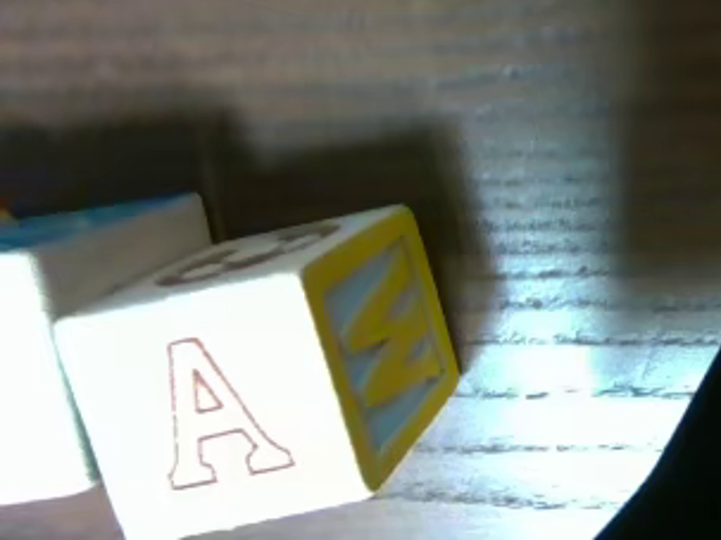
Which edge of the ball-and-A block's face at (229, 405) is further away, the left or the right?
Left
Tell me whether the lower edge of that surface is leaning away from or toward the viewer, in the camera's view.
Away
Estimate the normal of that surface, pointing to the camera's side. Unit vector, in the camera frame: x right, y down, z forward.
x=-0.42, y=0.29, z=-0.86
